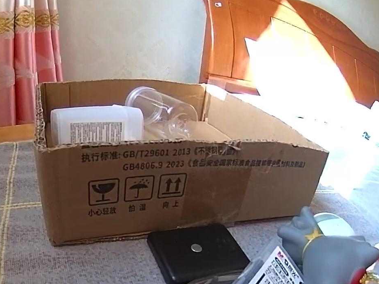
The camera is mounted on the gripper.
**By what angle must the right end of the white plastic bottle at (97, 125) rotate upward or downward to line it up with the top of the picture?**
turn it down by 4 deg

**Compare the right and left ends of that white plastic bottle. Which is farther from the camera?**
right

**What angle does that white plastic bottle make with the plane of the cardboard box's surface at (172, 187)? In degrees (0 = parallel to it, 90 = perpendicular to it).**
3 deg

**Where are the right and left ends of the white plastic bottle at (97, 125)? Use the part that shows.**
(143, 122) and (51, 129)

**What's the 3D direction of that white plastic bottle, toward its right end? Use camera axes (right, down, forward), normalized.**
(0.86, -0.03, 0.51)

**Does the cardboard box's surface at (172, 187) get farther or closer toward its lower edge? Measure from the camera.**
farther

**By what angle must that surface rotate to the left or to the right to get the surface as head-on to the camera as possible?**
turn it left by 27 deg

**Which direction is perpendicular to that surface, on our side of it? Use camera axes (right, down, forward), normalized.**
(0.44, 0.39, -0.81)

